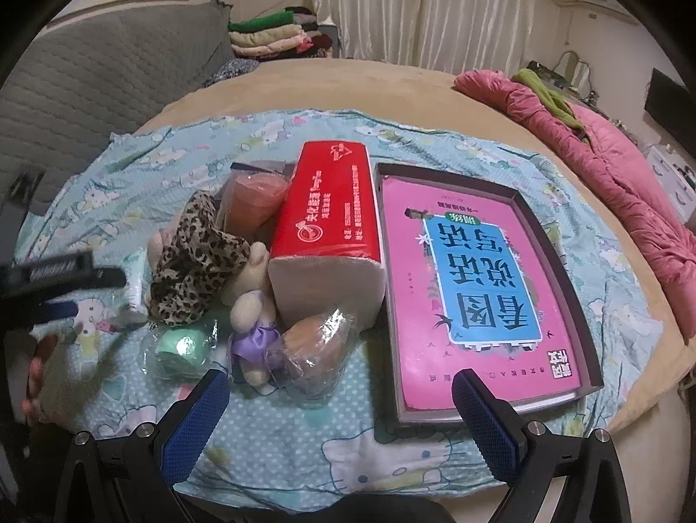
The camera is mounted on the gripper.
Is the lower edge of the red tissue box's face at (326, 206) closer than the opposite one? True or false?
true
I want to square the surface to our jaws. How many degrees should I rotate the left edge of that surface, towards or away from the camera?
turn it 1° away from the camera
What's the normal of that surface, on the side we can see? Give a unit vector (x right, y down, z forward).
(0.04, -0.66, -0.75)
